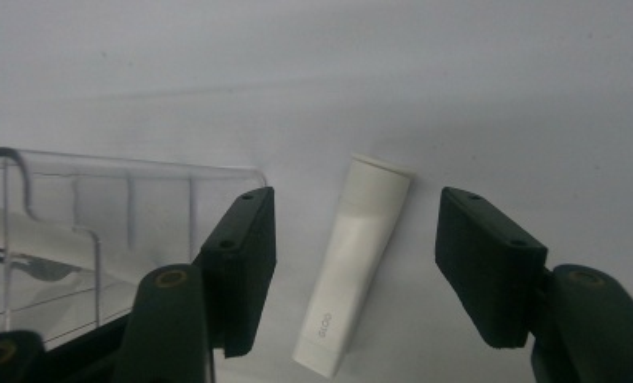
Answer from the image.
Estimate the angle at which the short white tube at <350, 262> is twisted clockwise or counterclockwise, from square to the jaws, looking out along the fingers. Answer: 17° clockwise
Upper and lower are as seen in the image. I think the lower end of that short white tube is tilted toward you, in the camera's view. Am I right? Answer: no
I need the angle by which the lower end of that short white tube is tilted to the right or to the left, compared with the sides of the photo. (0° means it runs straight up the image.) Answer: 19° to the left
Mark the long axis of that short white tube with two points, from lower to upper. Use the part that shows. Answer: <314, 371> and <384, 163>
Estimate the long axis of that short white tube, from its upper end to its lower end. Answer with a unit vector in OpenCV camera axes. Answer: [-0.29, 0.95, 0.14]
